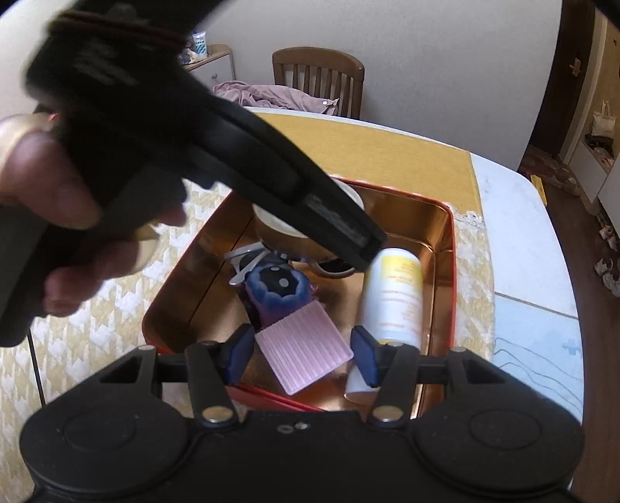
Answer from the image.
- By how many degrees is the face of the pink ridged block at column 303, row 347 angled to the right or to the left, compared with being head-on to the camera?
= 3° to the left
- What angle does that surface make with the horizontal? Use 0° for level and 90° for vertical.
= 5°
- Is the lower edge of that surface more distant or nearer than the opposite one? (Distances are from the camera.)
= nearer
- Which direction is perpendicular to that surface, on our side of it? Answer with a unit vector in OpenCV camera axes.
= x=-0.02, y=-0.58, z=-0.82
